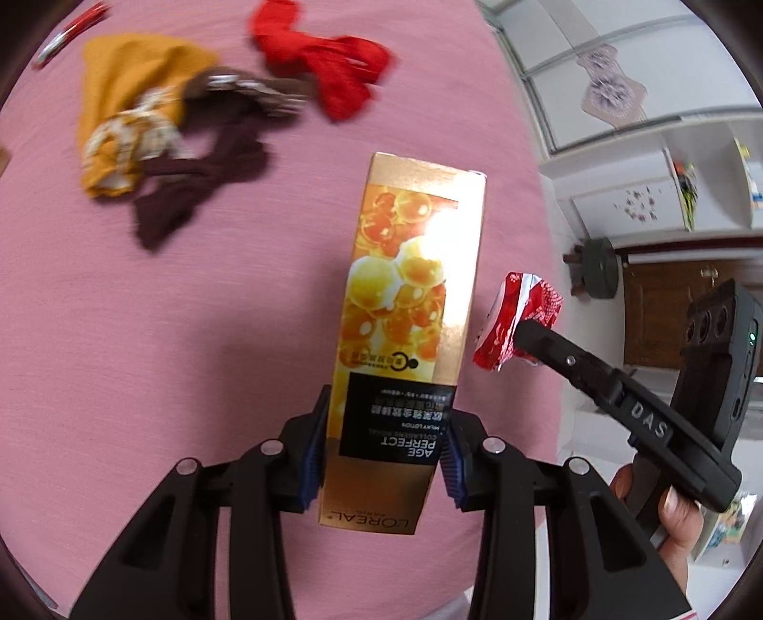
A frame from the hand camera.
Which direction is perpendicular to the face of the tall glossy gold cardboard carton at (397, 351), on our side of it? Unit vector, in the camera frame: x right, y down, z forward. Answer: (0.06, 0.06, -1.00)
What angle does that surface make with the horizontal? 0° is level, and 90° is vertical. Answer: 25°
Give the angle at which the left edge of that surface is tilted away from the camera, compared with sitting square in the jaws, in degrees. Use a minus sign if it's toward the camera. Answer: -3
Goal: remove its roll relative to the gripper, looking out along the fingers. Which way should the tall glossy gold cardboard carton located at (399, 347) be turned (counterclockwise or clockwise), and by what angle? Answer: turn it counterclockwise by 9°
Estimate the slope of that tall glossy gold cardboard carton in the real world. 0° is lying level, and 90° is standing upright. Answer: 9°
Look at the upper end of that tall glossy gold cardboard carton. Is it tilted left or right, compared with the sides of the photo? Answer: right
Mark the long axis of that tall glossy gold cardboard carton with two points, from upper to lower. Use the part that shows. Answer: (428, 159) and (363, 534)
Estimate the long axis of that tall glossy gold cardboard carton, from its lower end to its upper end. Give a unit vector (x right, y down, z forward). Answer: (0.16, -0.99, -0.05)
